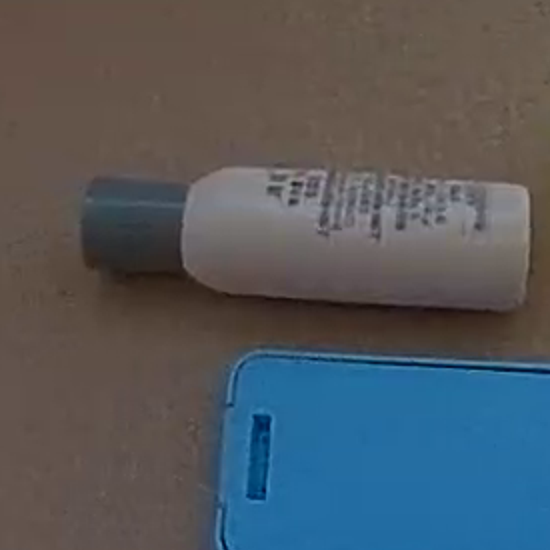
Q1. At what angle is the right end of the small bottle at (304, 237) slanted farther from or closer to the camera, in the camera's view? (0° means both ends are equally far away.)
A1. 6° closer

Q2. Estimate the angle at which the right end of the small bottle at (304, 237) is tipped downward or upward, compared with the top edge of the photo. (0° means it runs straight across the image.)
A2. 5° down

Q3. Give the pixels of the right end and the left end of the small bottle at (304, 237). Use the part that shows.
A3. (528, 256) and (80, 219)

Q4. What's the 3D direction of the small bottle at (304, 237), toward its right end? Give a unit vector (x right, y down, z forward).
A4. x=0.99, y=0.08, z=-0.13

